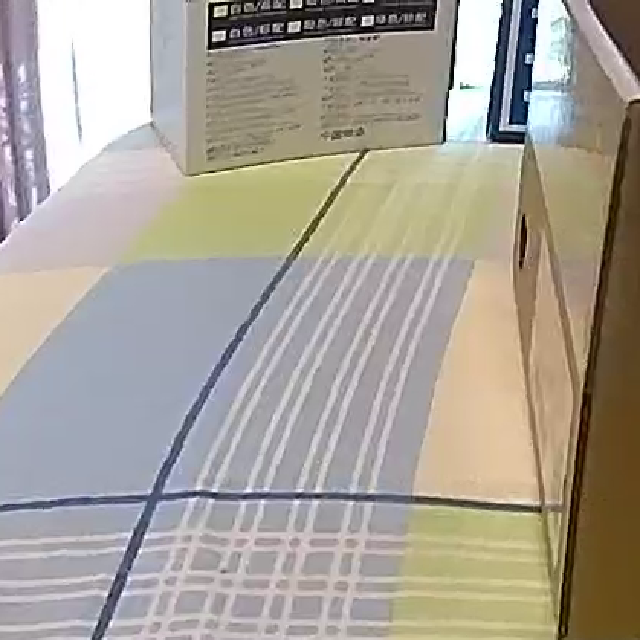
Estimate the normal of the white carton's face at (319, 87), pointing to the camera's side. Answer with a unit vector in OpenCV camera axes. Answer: x=0.25, y=0.41, z=-0.88
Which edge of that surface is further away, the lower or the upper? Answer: lower
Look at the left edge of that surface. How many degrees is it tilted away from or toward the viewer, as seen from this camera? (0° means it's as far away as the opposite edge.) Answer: toward by 14 degrees
